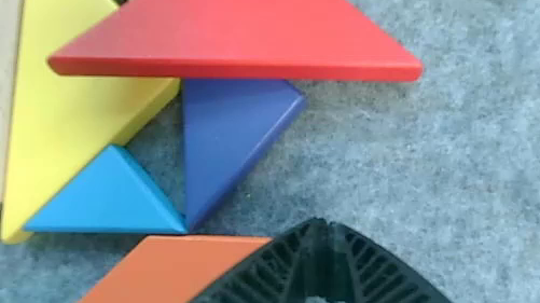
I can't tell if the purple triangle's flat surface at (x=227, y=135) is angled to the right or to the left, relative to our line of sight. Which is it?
to the left
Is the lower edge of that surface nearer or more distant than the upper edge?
nearer
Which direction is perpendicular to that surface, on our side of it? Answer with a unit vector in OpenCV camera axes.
(-0.21, -0.12, -0.97)
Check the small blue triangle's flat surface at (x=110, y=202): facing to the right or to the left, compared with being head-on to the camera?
to the left
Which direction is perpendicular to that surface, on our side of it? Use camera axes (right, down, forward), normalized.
(-0.24, -0.16, -0.96)
